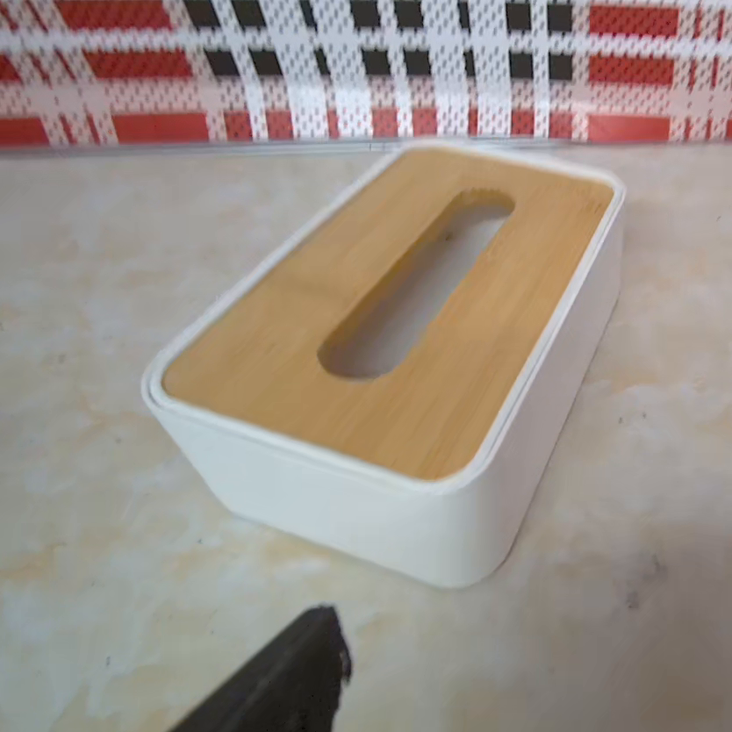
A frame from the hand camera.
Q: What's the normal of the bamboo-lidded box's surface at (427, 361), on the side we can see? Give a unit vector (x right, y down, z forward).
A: x=-0.22, y=-0.69, z=-0.69
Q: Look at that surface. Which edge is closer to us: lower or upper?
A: the lower edge
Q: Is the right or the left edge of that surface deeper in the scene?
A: the left edge
